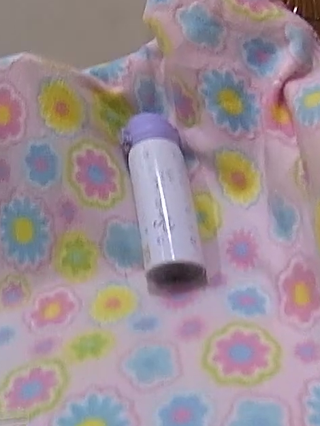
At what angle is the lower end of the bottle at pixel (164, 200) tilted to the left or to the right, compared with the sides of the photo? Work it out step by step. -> Ends: lower (177, 288); upper (145, 113)
Result: Right by 10°
